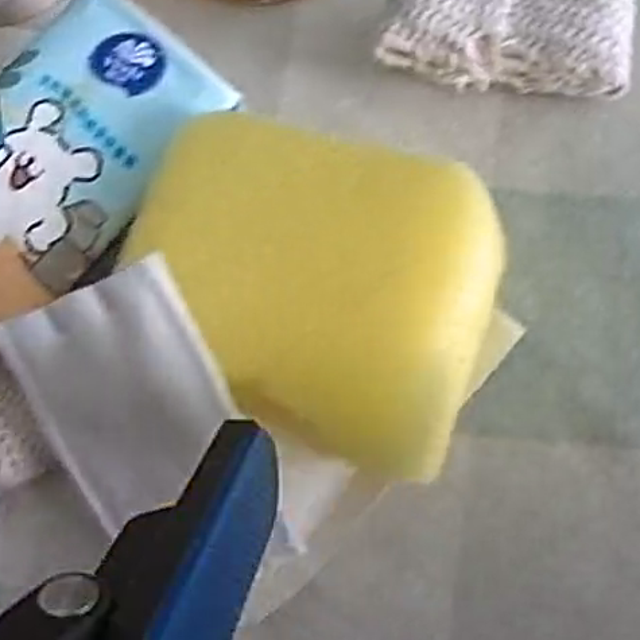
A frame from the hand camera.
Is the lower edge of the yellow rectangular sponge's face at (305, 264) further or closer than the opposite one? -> closer
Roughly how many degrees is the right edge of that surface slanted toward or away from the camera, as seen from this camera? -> 18 degrees toward
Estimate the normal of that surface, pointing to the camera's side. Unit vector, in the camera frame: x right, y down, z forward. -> x=-0.27, y=-0.28, z=-0.92
